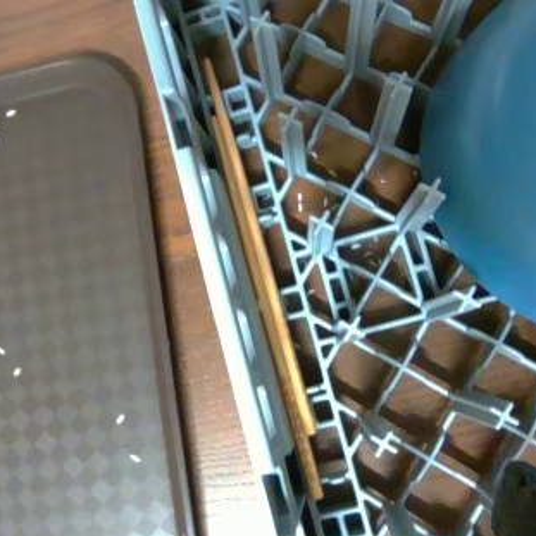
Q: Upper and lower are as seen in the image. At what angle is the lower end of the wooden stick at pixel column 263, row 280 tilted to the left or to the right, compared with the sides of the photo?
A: right by 15 degrees
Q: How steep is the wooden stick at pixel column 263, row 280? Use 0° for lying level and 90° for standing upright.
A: 0 degrees
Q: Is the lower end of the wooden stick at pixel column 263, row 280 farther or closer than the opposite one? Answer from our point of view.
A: closer
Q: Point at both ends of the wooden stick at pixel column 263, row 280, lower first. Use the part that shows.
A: column 321, row 498 and column 203, row 60
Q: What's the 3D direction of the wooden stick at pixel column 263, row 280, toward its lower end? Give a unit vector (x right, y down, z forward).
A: (0.26, 0.95, -0.18)
